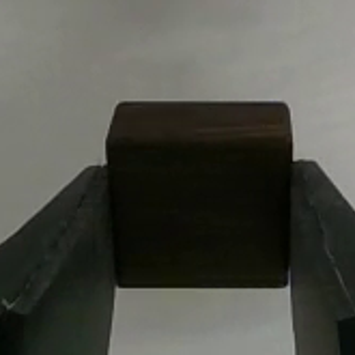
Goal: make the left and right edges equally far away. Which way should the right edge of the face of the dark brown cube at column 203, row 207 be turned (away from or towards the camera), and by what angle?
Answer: 0 degrees.
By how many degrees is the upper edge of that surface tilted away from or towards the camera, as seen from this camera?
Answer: 28 degrees towards the camera.
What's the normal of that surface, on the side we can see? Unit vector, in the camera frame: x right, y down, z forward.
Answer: [-0.03, 0.43, -0.90]
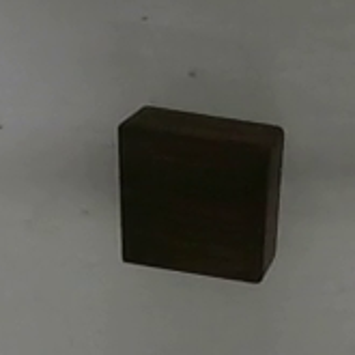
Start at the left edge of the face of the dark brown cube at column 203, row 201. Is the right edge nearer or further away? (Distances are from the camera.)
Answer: Nearer.
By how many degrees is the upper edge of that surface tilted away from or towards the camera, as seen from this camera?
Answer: 22 degrees towards the camera.
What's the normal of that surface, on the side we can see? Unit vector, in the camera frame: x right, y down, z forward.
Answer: [-0.28, 0.33, -0.90]
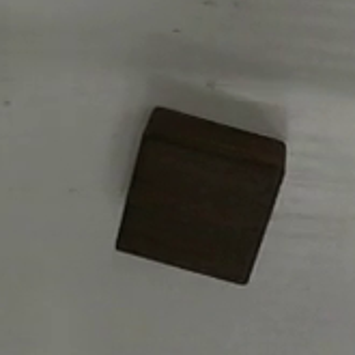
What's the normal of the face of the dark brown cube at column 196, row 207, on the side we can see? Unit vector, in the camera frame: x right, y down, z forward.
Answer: [-0.12, 0.44, -0.89]
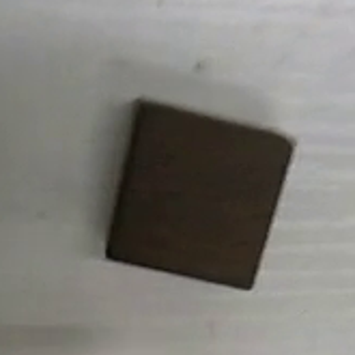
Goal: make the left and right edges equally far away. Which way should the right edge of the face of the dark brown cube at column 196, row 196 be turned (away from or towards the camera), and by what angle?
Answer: Turn it 8 degrees towards the camera.
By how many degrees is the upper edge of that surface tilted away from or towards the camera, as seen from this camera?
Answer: 9 degrees towards the camera.
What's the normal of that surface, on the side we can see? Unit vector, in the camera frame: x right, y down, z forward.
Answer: [0.11, 0.14, -0.98]
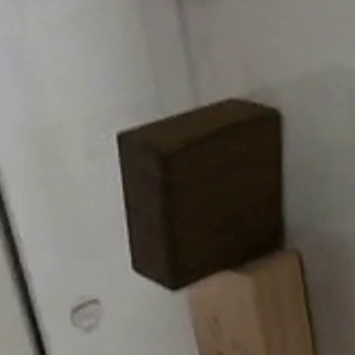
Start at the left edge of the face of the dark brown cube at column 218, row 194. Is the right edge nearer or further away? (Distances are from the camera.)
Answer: Further away.
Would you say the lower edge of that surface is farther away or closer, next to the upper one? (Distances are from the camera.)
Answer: Farther away.
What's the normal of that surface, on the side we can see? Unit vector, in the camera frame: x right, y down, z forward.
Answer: [0.51, 0.24, -0.82]
